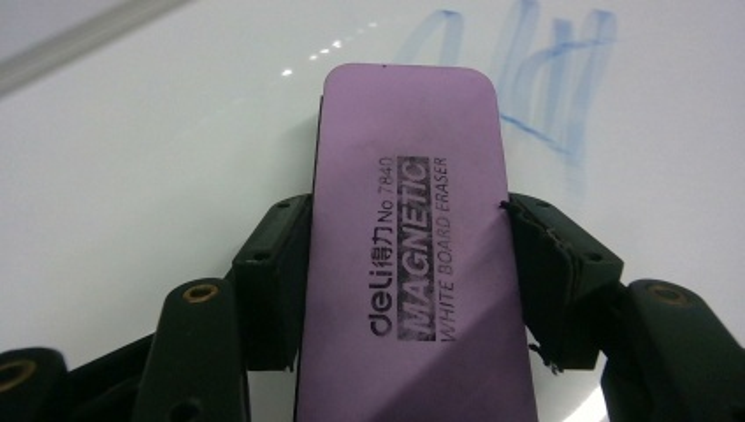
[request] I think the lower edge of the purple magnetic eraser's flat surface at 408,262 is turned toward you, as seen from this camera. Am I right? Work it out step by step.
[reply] Normal (right, down, forward): x=0.03, y=-0.36, z=-0.93
Result: yes
